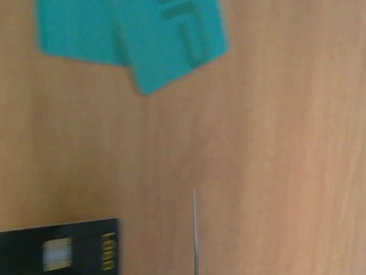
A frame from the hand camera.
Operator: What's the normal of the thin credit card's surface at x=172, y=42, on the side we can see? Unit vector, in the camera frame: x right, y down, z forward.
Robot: x=0.68, y=0.06, z=-0.73
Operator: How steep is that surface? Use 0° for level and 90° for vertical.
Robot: 0°
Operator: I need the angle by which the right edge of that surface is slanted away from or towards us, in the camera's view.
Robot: away from us by 42°
